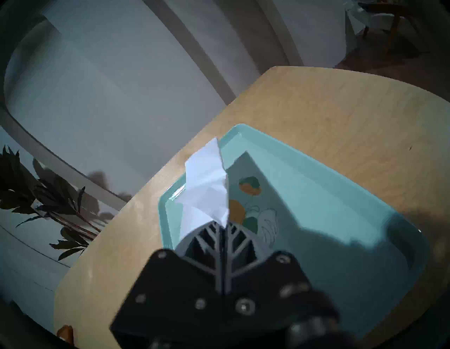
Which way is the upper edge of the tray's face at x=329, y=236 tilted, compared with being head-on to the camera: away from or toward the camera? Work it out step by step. Normal (right, down, forward): x=-0.55, y=-0.55, z=-0.63
Result: away
